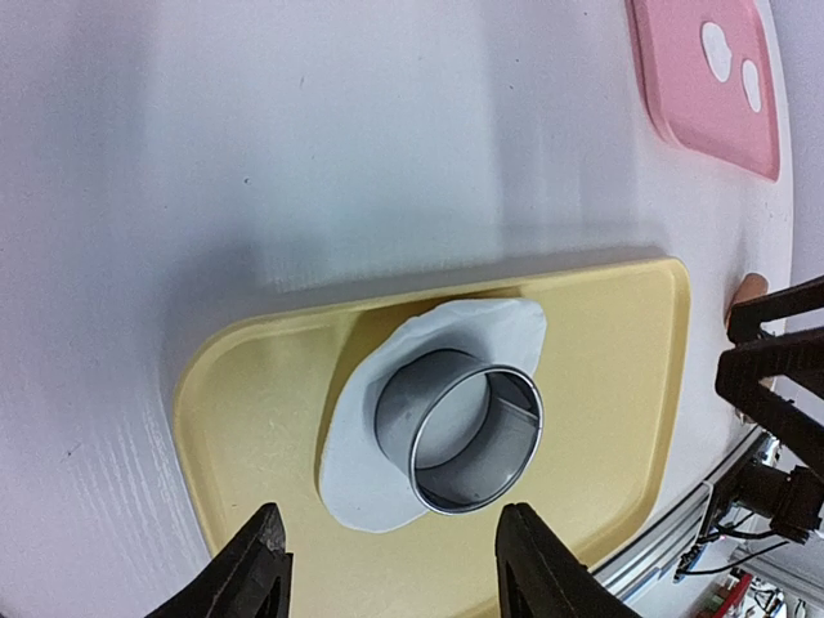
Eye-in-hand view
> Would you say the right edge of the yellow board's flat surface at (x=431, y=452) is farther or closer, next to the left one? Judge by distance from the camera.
farther
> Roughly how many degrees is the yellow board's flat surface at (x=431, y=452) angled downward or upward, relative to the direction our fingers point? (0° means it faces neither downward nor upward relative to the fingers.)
up by 15°
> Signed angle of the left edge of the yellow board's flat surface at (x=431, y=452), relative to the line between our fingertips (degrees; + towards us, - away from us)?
28
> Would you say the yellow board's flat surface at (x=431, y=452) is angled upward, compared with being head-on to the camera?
no
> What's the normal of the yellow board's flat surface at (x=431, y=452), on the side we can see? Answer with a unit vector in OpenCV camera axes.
x=0.48, y=0.17, z=-0.86
